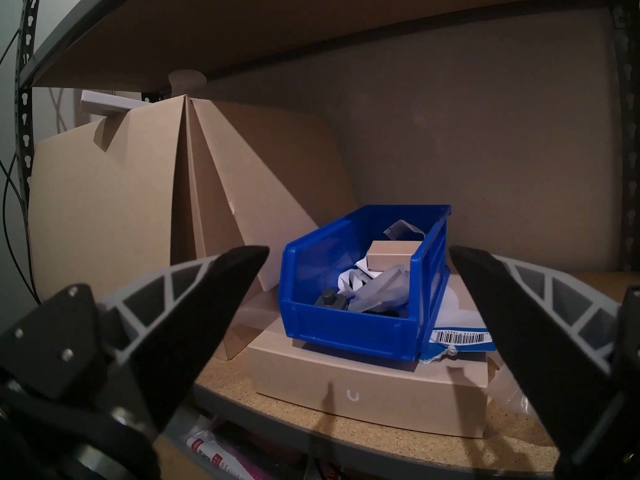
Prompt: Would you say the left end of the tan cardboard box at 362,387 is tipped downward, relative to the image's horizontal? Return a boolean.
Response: false

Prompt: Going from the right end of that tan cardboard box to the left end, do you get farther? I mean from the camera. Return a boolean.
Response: true

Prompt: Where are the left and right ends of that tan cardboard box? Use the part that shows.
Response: 244,358 and 487,406

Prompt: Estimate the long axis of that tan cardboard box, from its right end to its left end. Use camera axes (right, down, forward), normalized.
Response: [-0.88, -0.05, 0.47]

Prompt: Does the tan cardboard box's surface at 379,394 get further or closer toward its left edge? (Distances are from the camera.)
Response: further

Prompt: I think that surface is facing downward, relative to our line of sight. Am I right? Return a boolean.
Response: true

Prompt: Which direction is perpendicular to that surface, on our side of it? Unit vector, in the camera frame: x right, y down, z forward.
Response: [-0.46, 0.23, -0.86]

